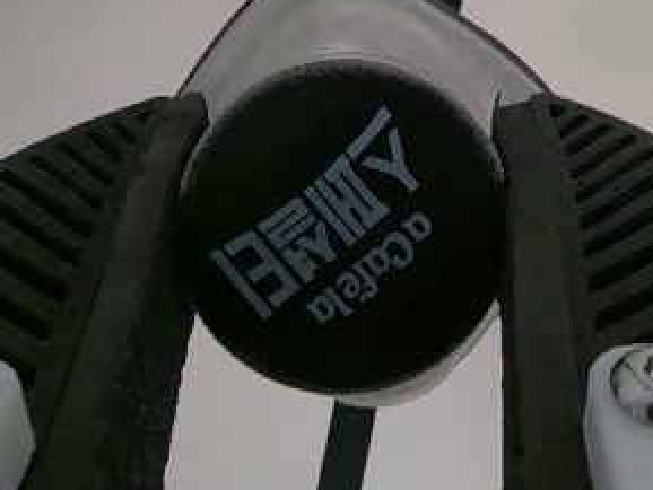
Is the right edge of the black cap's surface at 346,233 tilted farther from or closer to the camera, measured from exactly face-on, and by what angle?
4 deg closer to the camera
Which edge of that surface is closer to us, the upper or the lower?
The upper edge
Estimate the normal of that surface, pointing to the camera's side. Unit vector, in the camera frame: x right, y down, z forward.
(-0.09, 0.32, -0.94)
